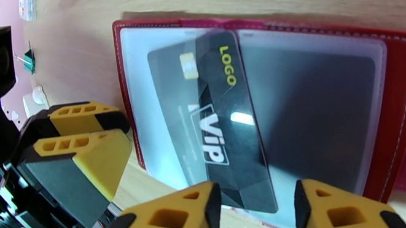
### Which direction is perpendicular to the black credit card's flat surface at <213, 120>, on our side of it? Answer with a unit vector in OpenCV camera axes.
x=-0.62, y=0.37, z=-0.69

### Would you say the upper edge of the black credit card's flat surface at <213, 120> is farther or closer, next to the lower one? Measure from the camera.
closer

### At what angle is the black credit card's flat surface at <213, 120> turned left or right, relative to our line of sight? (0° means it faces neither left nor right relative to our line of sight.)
left by 40°

